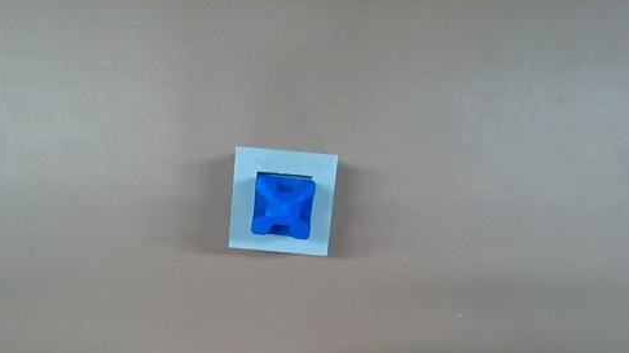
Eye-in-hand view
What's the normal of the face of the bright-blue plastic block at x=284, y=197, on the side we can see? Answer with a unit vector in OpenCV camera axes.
(0.07, -0.06, -1.00)
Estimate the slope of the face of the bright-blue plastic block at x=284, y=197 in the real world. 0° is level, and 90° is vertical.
3°
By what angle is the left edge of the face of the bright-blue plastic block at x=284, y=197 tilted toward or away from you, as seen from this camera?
Toward by 1°
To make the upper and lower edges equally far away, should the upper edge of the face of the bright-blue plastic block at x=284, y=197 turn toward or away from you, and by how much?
Turn it toward me by 1°
